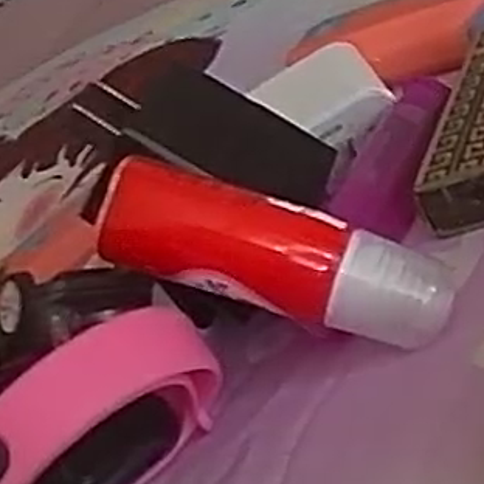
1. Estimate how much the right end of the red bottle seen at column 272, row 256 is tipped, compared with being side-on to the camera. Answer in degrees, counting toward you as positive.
7
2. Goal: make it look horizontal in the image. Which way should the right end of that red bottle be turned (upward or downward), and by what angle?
Turn it upward by 19°.
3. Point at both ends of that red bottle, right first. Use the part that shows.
column 446, row 319 and column 101, row 197
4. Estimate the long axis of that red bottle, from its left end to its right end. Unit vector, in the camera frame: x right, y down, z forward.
[0.93, 0.34, -0.15]
